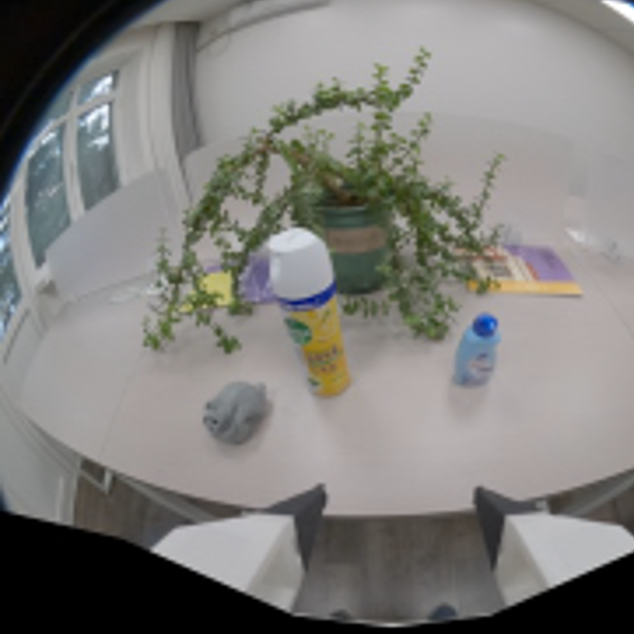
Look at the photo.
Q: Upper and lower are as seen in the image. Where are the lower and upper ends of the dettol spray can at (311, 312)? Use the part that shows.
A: (335, 393) and (290, 229)
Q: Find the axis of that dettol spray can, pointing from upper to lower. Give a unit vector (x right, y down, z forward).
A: (0.21, 0.79, 0.58)
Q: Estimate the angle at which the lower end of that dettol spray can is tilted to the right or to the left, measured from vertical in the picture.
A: right by 15°
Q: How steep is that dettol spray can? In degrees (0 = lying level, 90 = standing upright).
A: 86°
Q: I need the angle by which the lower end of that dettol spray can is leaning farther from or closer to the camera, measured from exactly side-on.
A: farther by 37°
